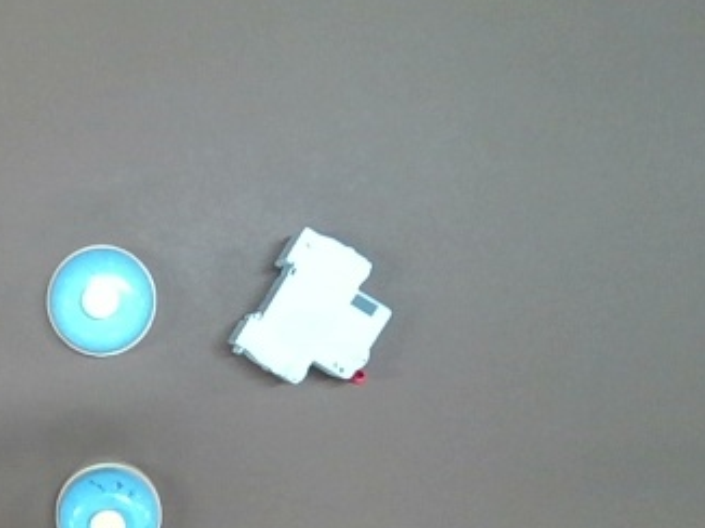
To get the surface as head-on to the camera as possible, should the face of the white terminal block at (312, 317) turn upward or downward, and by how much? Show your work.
Normal (right, down, forward): [0.26, -0.06, -0.96]
Result: 0°.
